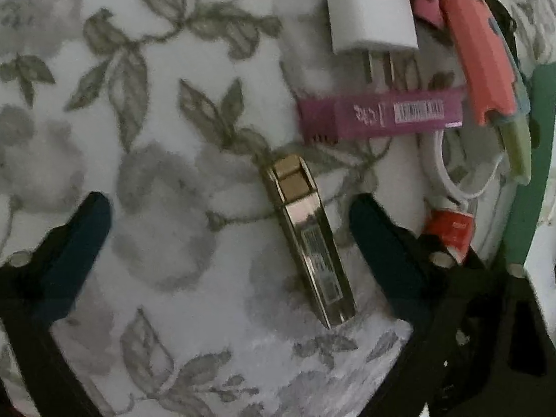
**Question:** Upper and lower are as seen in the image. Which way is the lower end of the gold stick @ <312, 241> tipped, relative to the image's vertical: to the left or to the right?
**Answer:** right

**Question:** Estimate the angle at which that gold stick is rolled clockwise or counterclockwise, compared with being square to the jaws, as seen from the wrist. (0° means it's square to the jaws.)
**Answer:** 23° CCW

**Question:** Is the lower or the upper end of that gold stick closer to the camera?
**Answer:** upper

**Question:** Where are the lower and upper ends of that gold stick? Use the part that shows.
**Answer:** <340, 325> and <281, 157>

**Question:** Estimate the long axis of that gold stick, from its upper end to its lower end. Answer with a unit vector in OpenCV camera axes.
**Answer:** [0.34, 0.92, 0.19]

